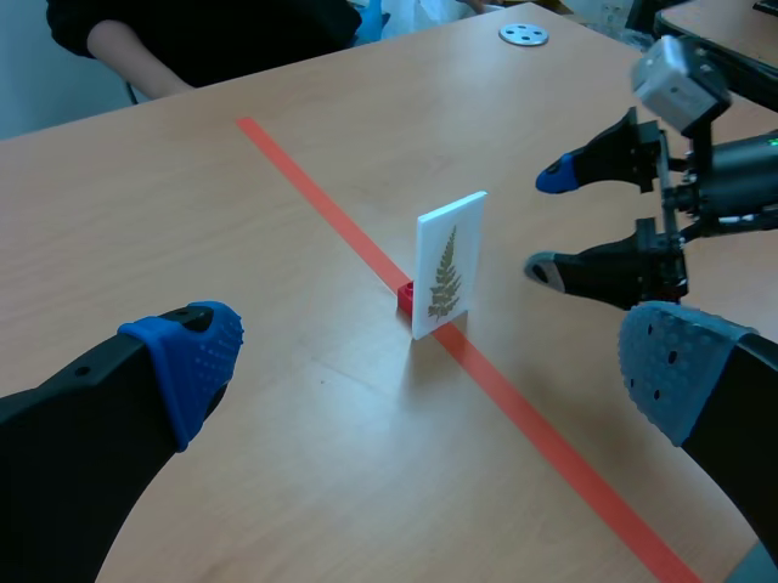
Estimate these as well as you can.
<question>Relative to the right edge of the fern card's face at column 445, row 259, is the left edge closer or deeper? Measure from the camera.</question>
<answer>closer</answer>
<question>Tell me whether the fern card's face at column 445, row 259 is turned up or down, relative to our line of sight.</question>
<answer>down</answer>
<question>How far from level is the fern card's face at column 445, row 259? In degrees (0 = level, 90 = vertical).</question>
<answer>83 degrees</answer>
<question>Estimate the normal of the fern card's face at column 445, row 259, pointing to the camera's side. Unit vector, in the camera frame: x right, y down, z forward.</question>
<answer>x=0.64, y=0.52, z=-0.57</answer>
